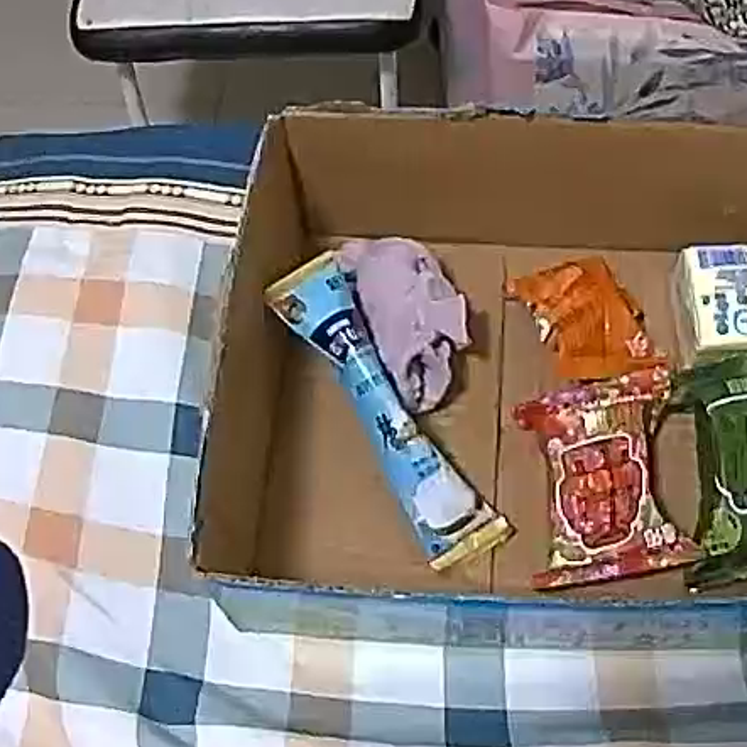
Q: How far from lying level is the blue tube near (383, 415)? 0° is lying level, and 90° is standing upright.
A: 23 degrees.
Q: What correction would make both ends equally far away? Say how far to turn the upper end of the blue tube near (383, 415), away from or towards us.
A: Turn it towards us by 3 degrees.
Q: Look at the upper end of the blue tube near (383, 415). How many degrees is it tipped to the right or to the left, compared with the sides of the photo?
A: Left by 30 degrees.
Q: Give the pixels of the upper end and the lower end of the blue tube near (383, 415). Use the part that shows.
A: (298, 267) and (469, 561)
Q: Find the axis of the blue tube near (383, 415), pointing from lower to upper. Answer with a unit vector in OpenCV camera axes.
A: [-0.50, -0.86, 0.09]
